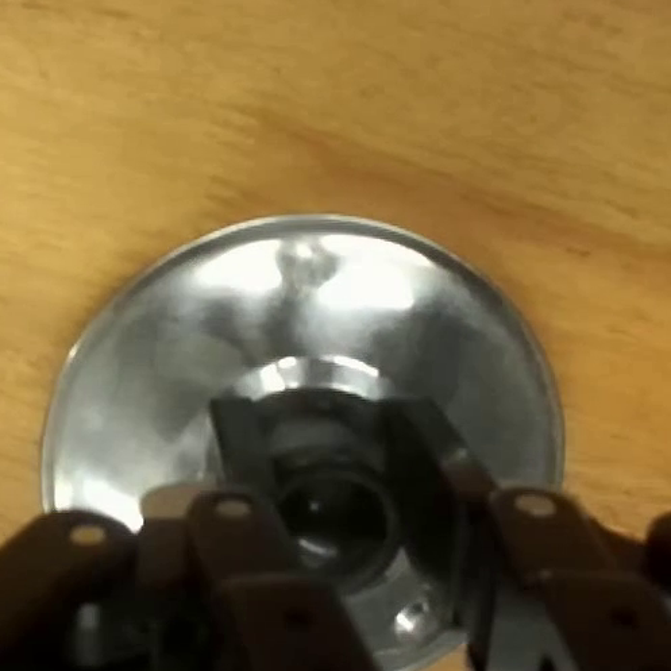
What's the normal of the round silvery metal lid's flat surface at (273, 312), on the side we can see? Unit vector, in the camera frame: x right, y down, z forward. [0.13, 0.22, -0.97]
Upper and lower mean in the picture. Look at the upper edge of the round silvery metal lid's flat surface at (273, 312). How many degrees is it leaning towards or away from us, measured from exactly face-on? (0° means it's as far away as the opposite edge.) 12° towards
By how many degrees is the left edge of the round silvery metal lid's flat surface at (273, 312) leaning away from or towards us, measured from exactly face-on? 4° towards
